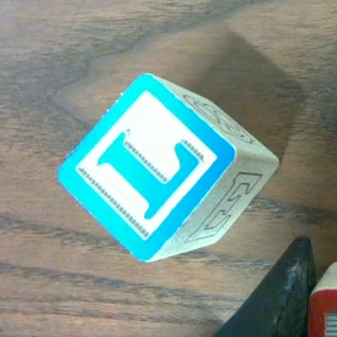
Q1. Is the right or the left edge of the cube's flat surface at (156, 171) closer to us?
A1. Right.

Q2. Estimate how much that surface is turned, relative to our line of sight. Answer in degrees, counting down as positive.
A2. -4

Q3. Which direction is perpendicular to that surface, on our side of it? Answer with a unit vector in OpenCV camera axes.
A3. [-0.51, -0.07, -0.86]

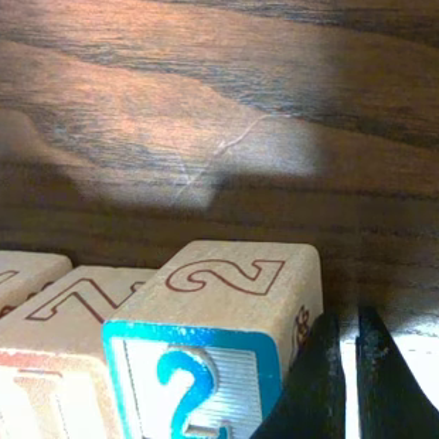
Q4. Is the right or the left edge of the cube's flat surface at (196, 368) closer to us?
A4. Right.

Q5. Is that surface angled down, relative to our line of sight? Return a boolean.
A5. True

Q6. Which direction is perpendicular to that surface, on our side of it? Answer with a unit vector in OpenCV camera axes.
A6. [-0.36, 0.35, -0.86]

